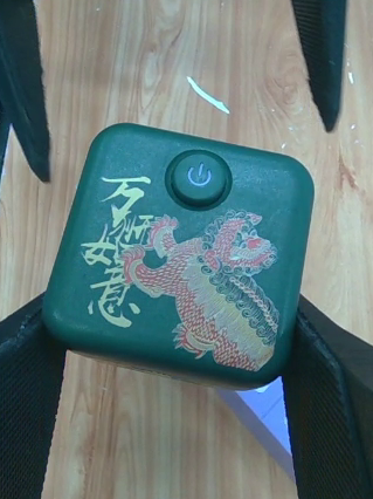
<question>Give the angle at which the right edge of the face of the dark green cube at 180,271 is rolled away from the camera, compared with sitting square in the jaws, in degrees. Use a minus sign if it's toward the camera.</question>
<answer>1</answer>
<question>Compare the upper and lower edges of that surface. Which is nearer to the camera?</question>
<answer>the lower edge</answer>
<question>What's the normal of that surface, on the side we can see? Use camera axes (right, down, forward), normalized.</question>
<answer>[0.01, -0.27, -0.96]</answer>
